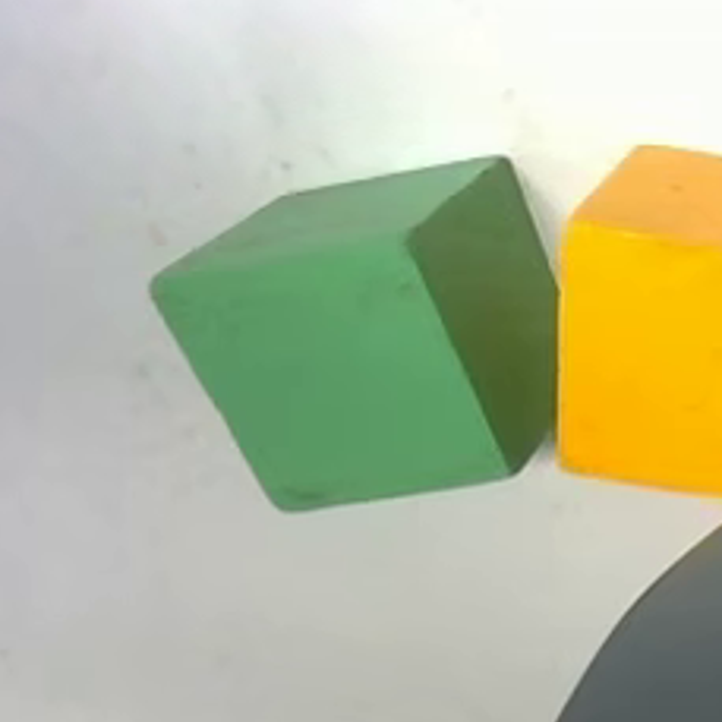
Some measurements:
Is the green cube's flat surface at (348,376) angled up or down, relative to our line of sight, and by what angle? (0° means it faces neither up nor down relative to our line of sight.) Down by 28°
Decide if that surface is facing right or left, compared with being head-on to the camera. Left
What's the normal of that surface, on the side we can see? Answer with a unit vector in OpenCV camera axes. (-0.40, 0.42, -0.81)
